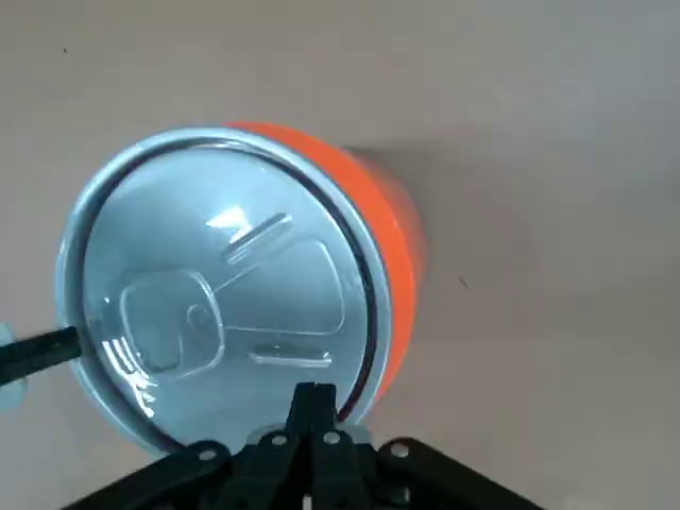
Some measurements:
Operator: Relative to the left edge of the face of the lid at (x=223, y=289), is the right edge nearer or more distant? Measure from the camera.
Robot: Nearer
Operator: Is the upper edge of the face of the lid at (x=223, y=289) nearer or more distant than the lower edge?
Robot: Nearer
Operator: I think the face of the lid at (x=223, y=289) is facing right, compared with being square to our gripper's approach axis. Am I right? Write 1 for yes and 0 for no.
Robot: 0
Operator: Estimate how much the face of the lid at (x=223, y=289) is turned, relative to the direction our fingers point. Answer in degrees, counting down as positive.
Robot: 1
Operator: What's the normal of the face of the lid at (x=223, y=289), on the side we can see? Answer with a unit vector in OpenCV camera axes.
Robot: x=-0.21, y=0.14, z=-0.97
